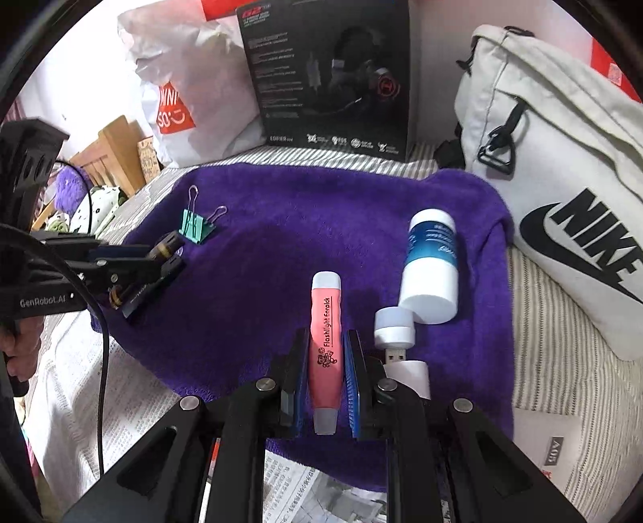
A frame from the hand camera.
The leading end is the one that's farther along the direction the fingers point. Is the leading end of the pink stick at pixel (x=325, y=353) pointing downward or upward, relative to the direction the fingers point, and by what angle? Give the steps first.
Ends: upper (x=326, y=271); lower (x=325, y=435)
Axis, lower to upper (right, down, forward): x=0.01, y=-0.76, z=0.65
Fingers: x=0.02, y=-0.21, z=0.98
Result: 37° upward
